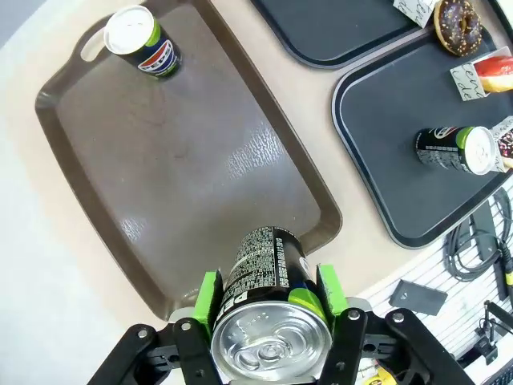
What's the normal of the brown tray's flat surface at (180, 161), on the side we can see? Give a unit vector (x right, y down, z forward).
(0.00, 0.16, -0.99)
